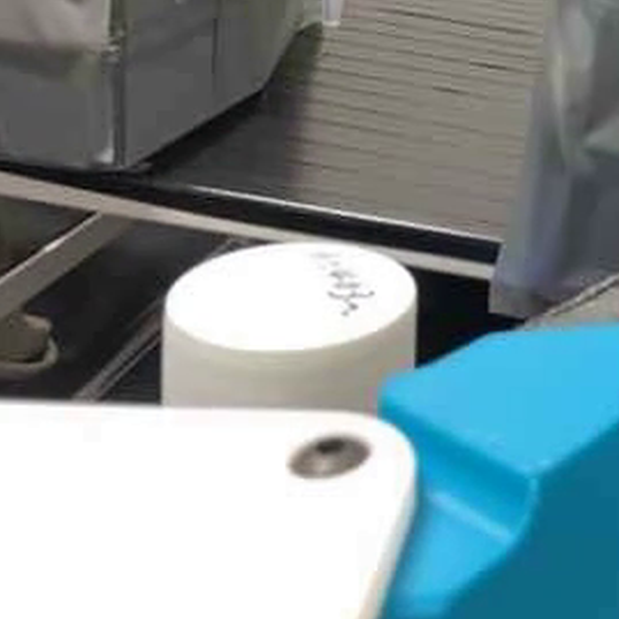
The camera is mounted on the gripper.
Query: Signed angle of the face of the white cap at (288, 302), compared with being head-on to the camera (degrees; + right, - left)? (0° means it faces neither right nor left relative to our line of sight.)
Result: -7
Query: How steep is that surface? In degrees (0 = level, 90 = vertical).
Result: 86°
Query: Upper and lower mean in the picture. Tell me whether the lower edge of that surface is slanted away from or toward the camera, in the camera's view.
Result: toward the camera
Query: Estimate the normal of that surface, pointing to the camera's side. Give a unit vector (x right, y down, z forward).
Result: (-0.06, -0.81, -0.58)
